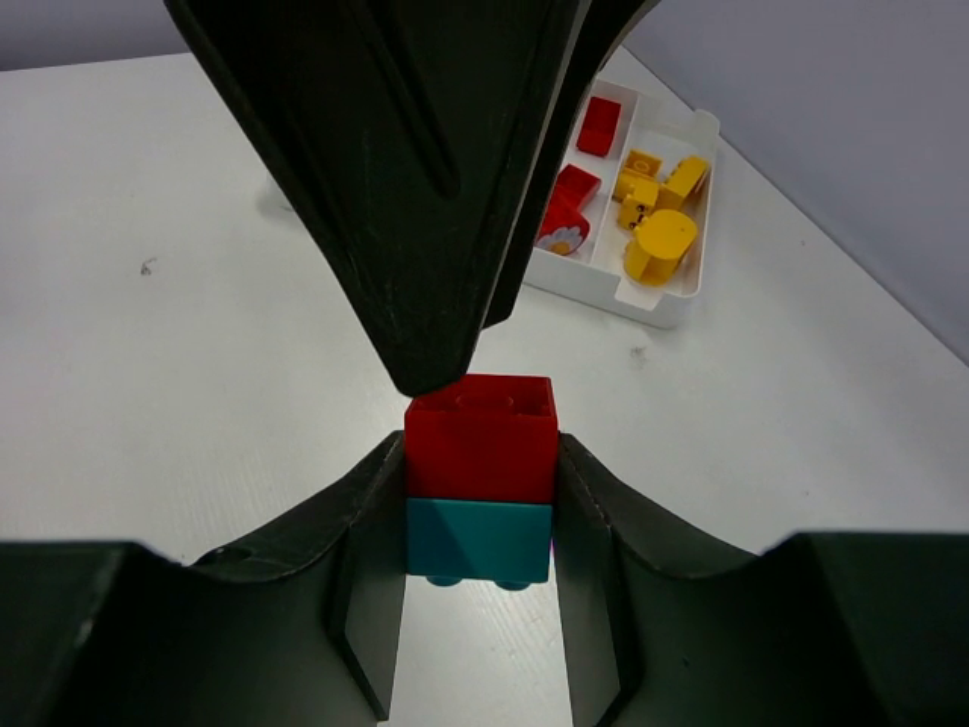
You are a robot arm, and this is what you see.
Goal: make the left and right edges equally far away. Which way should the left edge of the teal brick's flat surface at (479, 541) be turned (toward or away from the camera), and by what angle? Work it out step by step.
Normal (right, down, forward): x=-0.02, y=0.20, z=-0.98
Result: turn it 2° toward the camera
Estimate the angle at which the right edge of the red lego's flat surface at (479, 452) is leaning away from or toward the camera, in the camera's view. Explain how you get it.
Normal (right, down, forward): x=-0.04, y=0.21, z=-0.98
Result: 3° toward the camera
